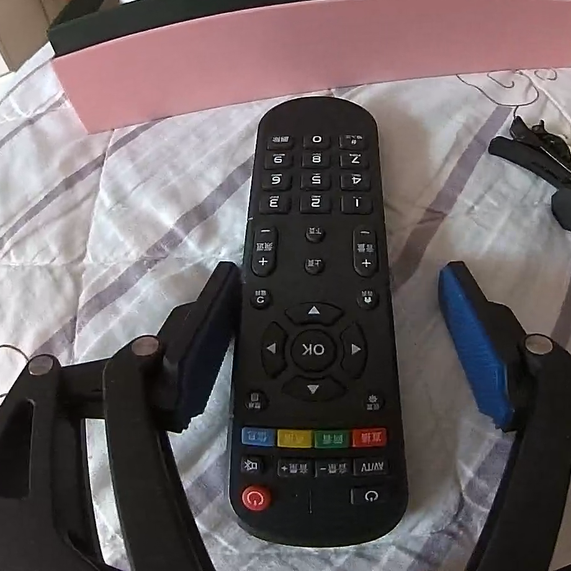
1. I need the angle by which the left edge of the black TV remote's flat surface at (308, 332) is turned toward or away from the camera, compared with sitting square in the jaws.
away from the camera by 1 degree
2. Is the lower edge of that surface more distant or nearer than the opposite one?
nearer
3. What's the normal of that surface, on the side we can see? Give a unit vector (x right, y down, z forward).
(-0.11, -0.40, -0.91)
